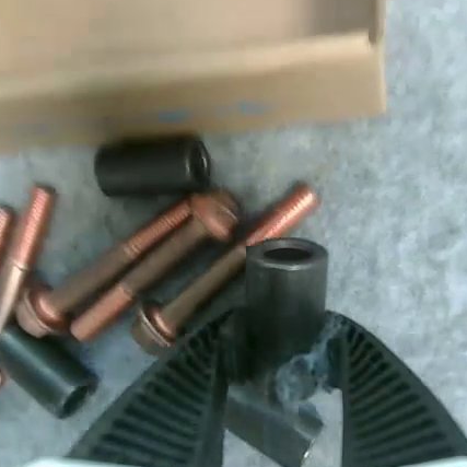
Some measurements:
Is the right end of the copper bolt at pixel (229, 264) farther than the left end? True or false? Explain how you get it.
Ends: right (312, 189); left (140, 345)
Axis, left to right (right, down, forward): x=0.71, y=-0.66, z=-0.22
Result: False.

